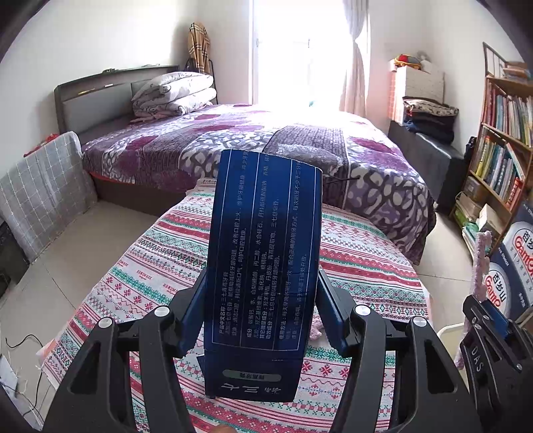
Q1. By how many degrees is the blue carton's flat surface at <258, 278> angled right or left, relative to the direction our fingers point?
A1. Right by 3°.

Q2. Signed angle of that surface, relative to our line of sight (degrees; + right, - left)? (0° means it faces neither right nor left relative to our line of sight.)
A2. 2

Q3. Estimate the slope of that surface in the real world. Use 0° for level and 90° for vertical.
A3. 44°.

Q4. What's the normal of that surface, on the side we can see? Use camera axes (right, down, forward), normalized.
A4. (0.08, -0.16, -0.98)

